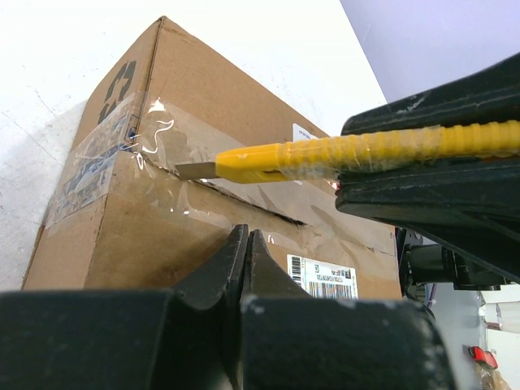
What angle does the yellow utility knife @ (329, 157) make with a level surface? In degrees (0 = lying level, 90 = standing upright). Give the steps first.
Ends: left (176, 175); right (519, 135)
Axis, right to left (right, down, forward): [-0.93, 0.07, 0.36]
Up: [0.72, -0.20, -0.66]
Result: 68°

